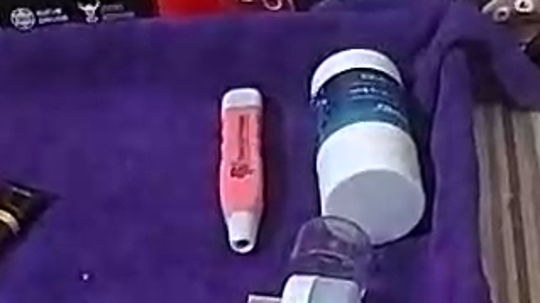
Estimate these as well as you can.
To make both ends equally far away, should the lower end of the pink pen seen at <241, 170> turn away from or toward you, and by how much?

turn it away from me by 49 degrees

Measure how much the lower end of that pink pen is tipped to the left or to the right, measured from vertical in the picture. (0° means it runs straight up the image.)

to the right by 1 degree

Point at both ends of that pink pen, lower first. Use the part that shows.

<243, 252> and <240, 88>

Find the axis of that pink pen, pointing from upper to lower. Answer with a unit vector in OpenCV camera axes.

[0.03, 0.64, -0.77]

